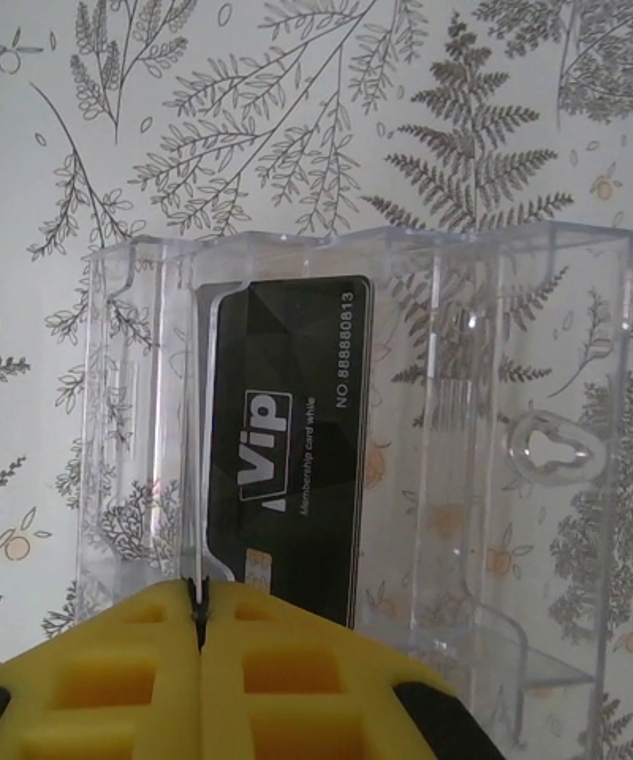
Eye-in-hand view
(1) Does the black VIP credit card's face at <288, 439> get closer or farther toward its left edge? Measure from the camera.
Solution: Farther
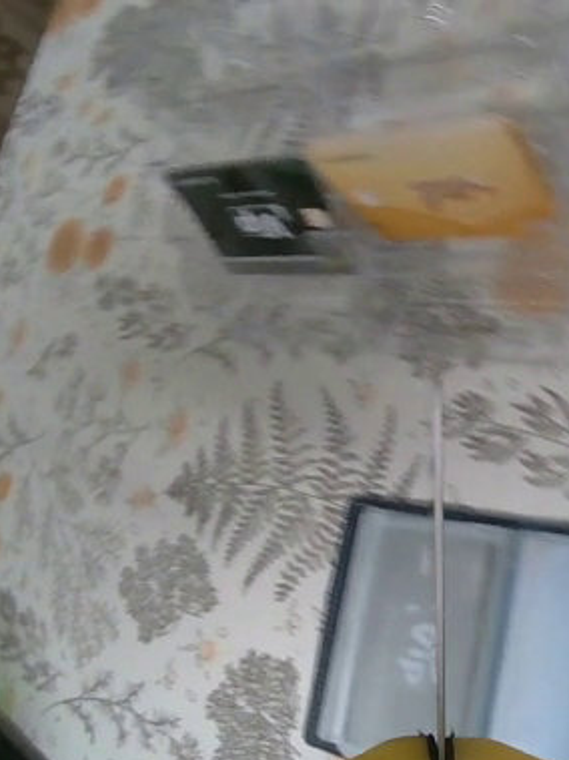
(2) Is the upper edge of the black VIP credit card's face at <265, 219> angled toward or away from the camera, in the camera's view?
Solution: Toward
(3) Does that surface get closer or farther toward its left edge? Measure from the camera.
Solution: Farther
